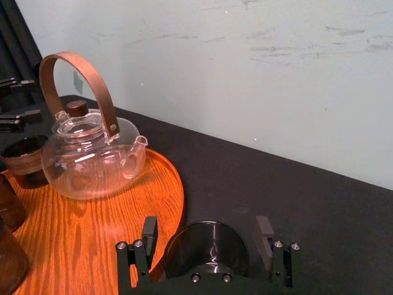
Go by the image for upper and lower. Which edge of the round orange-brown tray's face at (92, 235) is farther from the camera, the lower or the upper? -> upper
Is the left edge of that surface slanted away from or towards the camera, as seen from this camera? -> away
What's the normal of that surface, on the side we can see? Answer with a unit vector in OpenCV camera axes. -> (-0.10, -0.86, -0.50)
